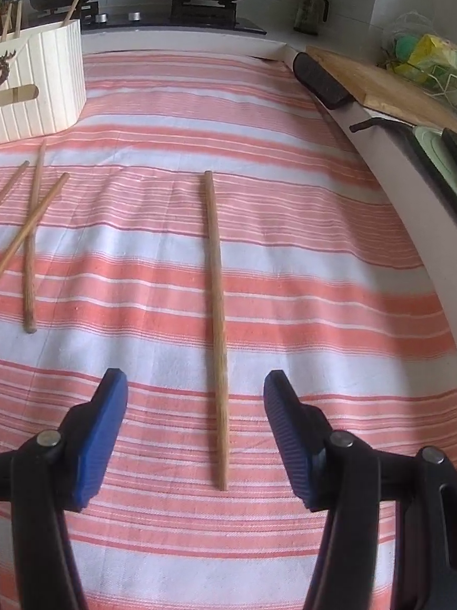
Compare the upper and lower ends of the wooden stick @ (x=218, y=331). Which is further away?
upper
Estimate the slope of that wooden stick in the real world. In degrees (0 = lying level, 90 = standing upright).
0 degrees
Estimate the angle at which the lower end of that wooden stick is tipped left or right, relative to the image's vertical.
3 degrees right
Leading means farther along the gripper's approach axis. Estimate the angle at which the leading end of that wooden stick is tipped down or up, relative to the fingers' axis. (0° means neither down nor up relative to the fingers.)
39 degrees up
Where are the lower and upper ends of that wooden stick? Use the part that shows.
(x=224, y=490) and (x=209, y=170)
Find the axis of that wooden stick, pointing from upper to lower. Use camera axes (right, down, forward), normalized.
(0.06, 0.84, -0.55)
